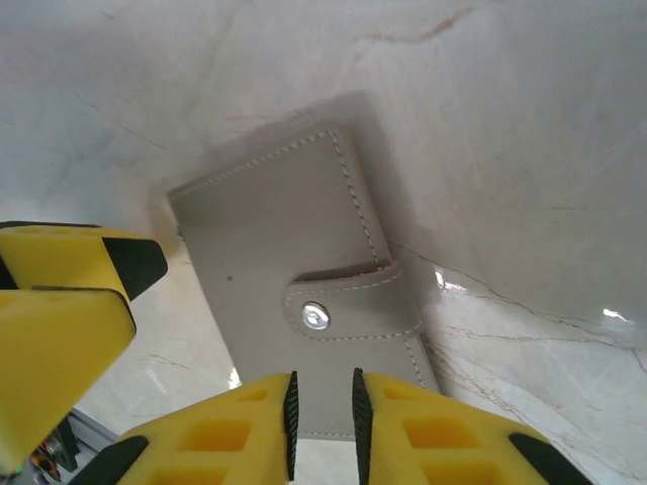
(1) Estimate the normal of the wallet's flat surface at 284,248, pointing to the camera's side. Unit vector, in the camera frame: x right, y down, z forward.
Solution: [-0.49, 0.31, -0.81]
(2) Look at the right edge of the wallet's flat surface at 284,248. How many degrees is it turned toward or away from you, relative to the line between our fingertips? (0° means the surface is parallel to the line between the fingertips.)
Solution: toward by 30°
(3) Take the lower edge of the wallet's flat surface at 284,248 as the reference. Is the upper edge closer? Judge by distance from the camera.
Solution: yes
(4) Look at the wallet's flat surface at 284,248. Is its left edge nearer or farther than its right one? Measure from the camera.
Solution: farther
